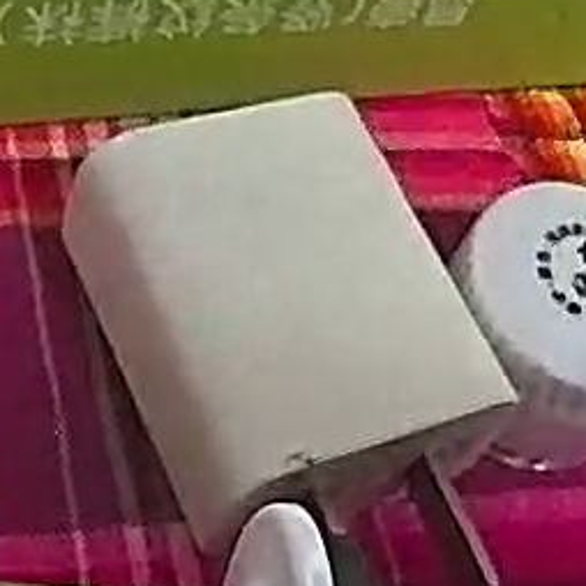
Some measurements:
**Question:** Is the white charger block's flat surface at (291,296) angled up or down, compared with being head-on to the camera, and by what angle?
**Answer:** 33° up

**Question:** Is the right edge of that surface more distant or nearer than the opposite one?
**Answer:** more distant

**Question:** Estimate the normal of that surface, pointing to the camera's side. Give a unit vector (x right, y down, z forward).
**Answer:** [0.29, -0.52, -0.80]

